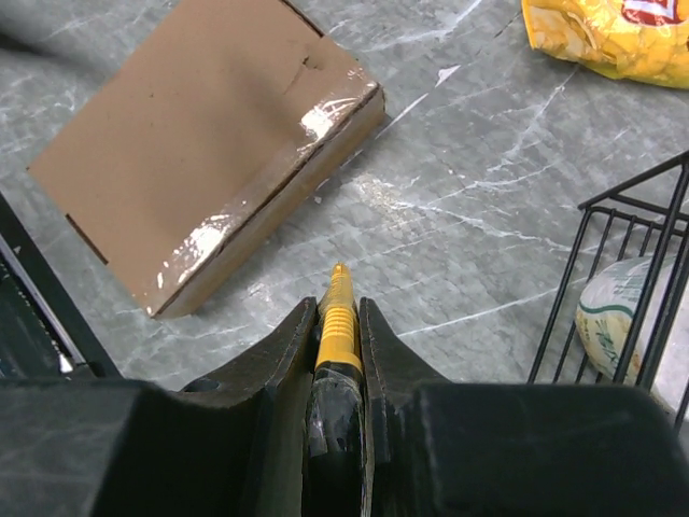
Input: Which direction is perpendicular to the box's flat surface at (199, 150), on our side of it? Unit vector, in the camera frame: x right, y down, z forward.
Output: (-0.17, -0.08, -0.98)
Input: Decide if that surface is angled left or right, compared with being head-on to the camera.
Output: Left
